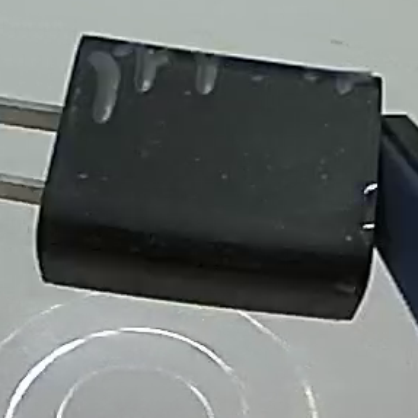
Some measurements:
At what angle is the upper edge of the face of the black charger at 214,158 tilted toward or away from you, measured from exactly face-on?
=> 30° away from me
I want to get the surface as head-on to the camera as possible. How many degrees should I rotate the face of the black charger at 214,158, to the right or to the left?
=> Turn it 2° to the left
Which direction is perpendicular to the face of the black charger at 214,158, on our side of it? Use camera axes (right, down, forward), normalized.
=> (0.03, -0.46, -0.88)
